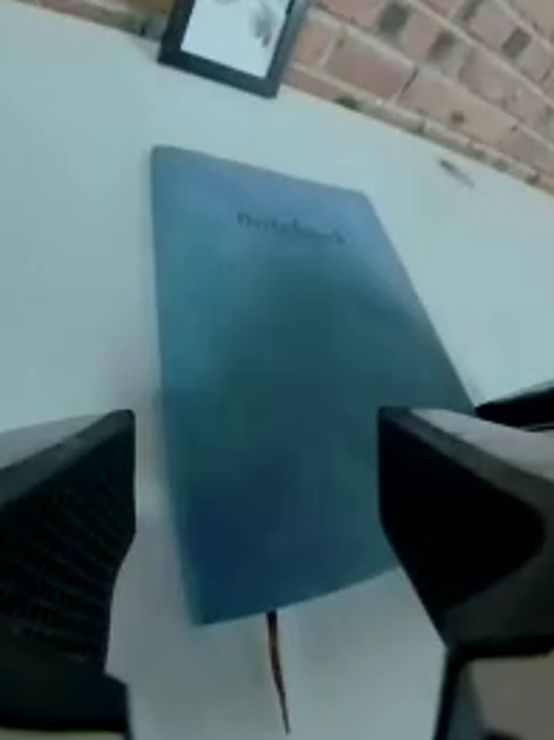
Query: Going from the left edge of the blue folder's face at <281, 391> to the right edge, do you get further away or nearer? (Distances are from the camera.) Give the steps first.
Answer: Normal (right, down, forward): (0.44, -0.44, -0.78)
Result: Further away.
